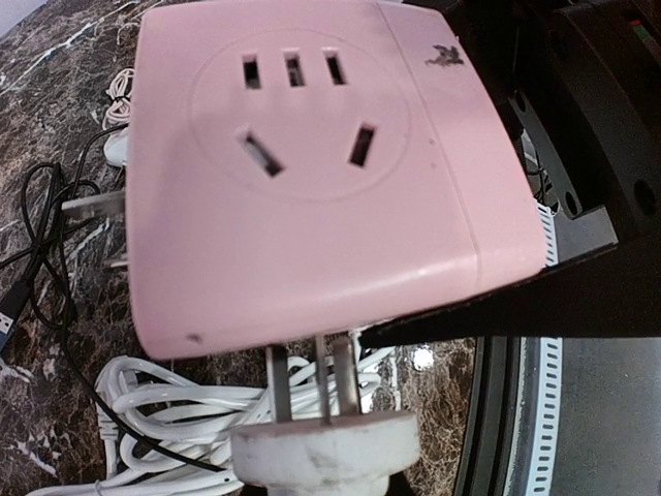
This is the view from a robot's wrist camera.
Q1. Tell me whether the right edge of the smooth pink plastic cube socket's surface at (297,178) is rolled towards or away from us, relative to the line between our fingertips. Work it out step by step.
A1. Normal (right, down, forward): (0.19, -0.27, -0.94)
Line between the fingertips: (1.00, -0.02, 0.01)
Result: away

